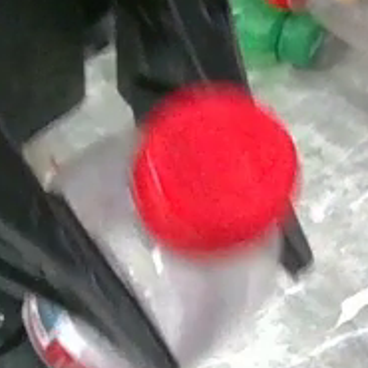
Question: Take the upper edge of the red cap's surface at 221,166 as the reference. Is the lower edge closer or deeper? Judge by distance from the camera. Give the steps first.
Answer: Normal (right, down, forward): (0.09, -0.37, -0.93)
Result: closer

